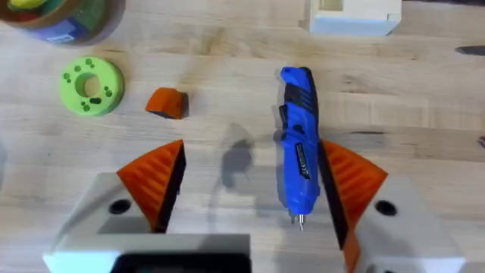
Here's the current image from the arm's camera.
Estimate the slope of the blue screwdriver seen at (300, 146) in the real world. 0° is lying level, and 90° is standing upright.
2°.
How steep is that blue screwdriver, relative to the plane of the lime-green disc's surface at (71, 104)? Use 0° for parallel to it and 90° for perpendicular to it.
2°.
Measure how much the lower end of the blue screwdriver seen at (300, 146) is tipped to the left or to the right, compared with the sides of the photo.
0°.
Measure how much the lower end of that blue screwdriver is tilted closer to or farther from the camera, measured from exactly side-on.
Closer by 3°.
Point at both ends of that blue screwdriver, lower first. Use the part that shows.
(300, 230) and (300, 66)
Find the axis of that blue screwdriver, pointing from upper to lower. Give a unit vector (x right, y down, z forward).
x=-0.02, y=1.00, z=-0.09
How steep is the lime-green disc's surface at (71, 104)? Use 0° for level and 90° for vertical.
0°.
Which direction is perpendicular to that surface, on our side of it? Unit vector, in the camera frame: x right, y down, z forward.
x=-0.03, y=-0.05, z=-1.00
